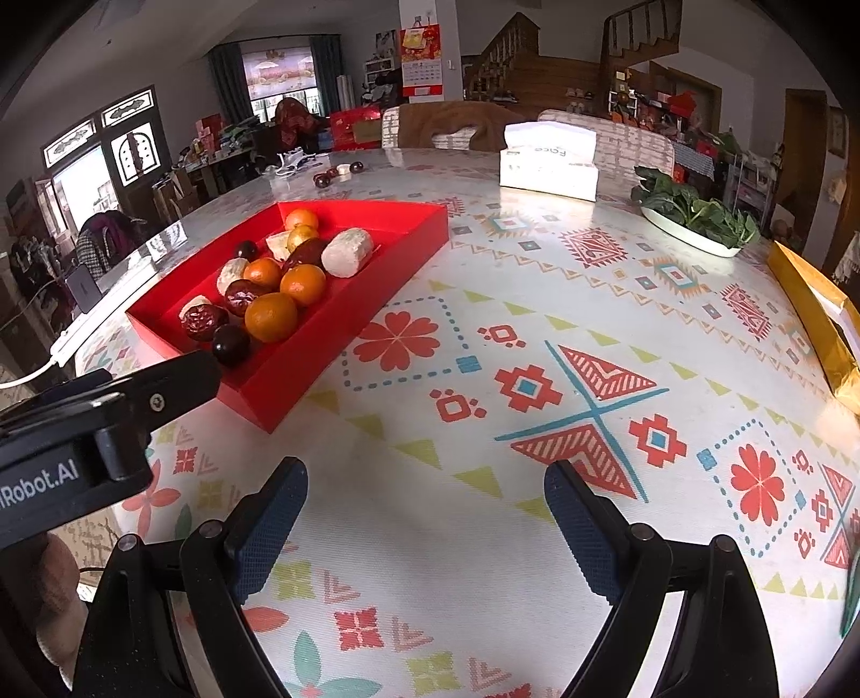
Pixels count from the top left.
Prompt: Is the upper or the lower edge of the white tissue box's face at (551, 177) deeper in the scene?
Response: the lower edge

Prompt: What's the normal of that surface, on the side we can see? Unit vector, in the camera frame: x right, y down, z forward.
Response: [-0.34, 0.64, -0.69]

